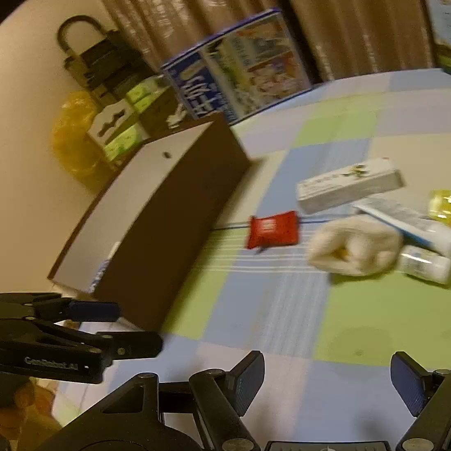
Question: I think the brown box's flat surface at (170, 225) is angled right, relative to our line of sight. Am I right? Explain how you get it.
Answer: Normal (right, down, forward): (0.74, 0.01, -0.67)
Result: Yes

